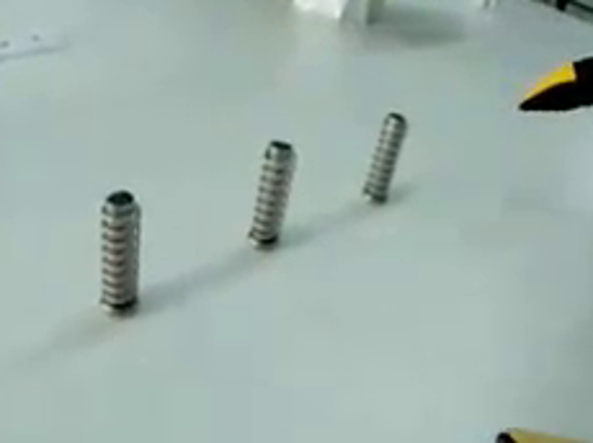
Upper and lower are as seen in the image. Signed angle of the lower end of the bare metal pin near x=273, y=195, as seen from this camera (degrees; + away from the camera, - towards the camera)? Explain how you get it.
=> Ends: lower x=261, y=248; upper x=283, y=142
Axis, upper to lower (right, down, forward): x=-0.20, y=0.81, z=0.56
Result: 32
